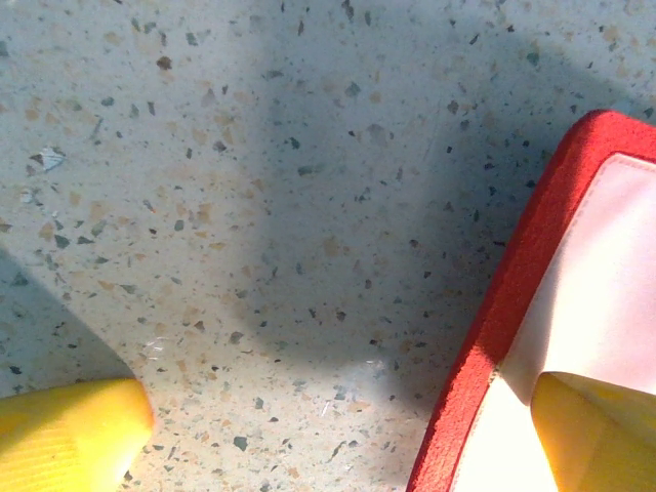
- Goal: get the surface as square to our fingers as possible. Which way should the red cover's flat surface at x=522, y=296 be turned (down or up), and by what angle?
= Turn it down by 14°
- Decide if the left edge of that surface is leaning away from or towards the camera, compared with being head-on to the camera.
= Towards the camera
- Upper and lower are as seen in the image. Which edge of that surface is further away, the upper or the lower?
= The lower edge
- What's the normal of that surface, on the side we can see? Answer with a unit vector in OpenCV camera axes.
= (0.16, 0.23, -0.96)
